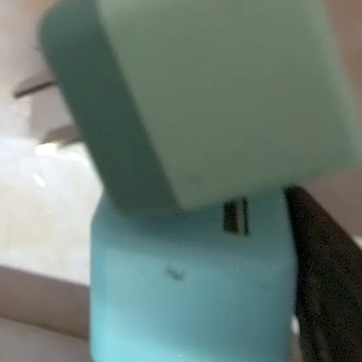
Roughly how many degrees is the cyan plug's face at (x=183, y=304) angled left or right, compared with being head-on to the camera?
6 degrees left

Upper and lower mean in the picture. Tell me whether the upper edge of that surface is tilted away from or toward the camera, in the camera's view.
toward

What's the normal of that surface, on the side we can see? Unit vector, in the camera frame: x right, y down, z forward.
(-0.06, 0.52, -0.85)

